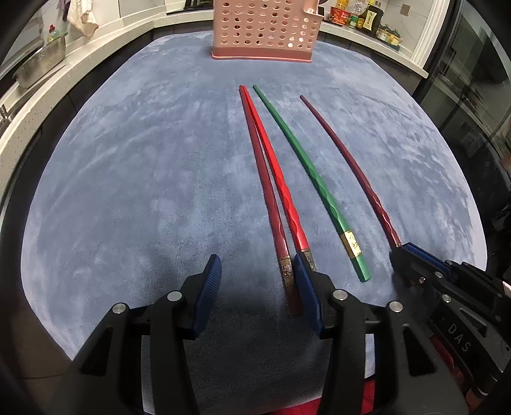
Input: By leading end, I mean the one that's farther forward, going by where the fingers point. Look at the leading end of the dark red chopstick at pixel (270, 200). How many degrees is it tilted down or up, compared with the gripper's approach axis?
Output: 49 degrees up
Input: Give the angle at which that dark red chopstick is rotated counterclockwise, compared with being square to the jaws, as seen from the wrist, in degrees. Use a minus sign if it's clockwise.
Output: 14
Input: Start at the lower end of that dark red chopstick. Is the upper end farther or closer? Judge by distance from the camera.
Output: farther
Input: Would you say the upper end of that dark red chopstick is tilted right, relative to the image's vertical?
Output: no
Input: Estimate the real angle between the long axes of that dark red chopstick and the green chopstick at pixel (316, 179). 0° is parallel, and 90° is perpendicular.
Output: 9 degrees
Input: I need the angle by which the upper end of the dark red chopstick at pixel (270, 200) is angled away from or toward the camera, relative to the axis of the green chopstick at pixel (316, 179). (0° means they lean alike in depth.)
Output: 2 degrees away
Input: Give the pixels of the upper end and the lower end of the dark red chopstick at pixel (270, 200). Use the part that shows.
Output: (240, 85) and (296, 315)
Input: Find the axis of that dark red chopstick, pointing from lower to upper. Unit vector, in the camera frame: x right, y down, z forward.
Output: [-0.18, -0.89, 0.43]
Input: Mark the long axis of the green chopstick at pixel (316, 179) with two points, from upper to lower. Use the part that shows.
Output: (253, 85) and (366, 281)
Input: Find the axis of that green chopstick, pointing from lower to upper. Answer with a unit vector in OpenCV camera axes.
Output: [-0.33, -0.85, 0.41]
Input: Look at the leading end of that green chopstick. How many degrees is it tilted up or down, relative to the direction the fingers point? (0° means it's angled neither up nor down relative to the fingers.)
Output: 49 degrees up
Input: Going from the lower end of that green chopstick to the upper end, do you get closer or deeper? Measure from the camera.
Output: deeper
